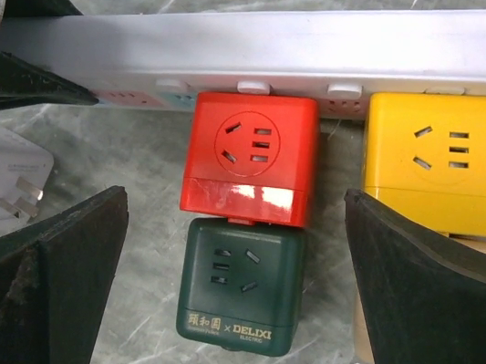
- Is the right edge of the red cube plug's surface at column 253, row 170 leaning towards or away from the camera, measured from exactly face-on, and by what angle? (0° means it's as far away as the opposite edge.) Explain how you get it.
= Normal (right, down, forward): (-0.23, -0.05, -0.97)
Result: 12 degrees towards the camera
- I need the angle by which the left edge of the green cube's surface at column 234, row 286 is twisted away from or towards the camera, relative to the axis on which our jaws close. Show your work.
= Normal (right, down, forward): (-0.25, -0.03, -0.97)
Line between the fingertips: (1.00, 0.00, -0.02)
Result: 13 degrees away from the camera
